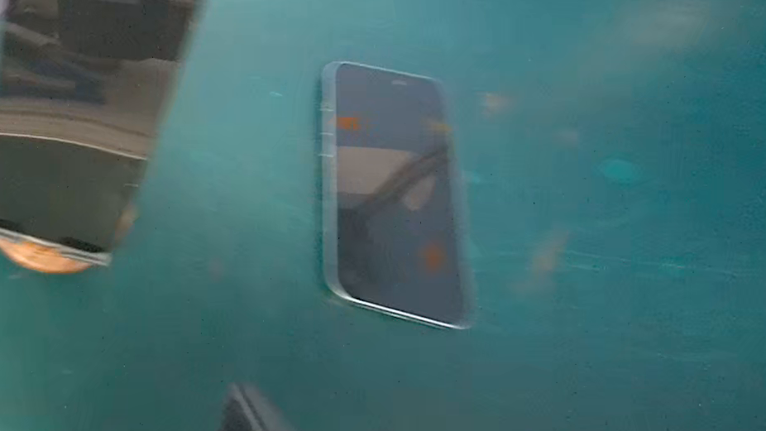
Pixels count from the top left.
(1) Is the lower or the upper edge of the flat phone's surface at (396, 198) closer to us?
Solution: Lower.
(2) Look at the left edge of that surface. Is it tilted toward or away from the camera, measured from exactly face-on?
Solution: Toward.
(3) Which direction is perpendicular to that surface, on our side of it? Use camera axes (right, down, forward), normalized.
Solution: x=0.49, y=-0.36, z=-0.80
